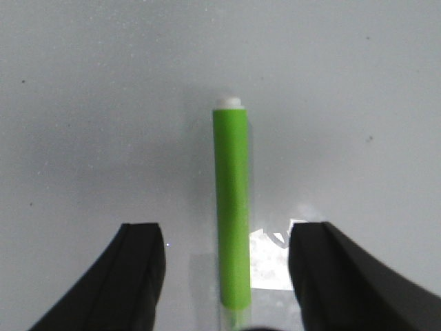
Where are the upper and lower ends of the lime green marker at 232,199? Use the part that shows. 229,97 and 235,311
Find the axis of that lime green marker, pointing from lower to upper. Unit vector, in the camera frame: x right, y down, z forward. [-0.03, -0.98, -0.18]
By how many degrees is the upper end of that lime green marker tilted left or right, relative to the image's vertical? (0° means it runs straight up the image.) left by 2°
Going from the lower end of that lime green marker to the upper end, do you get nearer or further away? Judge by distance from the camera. nearer
